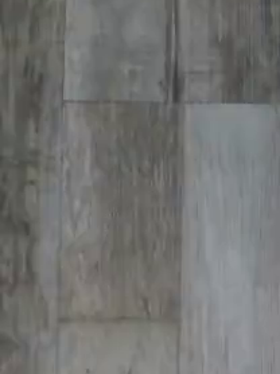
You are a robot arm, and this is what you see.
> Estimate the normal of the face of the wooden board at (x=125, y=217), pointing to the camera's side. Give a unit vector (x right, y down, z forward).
(-0.33, 0.07, -0.94)
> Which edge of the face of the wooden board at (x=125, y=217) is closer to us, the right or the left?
right
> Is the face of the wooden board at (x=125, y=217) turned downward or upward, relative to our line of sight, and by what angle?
7 degrees down
